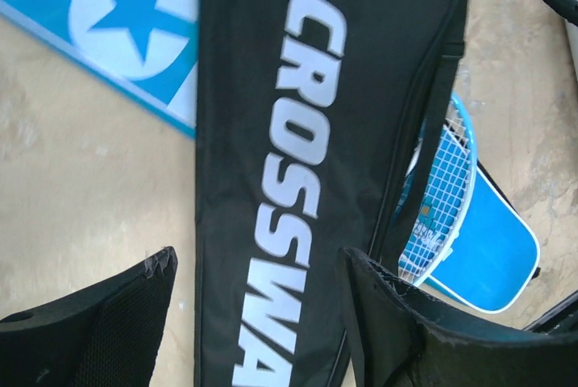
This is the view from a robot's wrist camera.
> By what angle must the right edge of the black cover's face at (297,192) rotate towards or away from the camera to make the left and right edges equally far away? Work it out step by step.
Normal (right, down, forward): (0.08, 0.02, -1.00)
Result: turn it 6° towards the camera
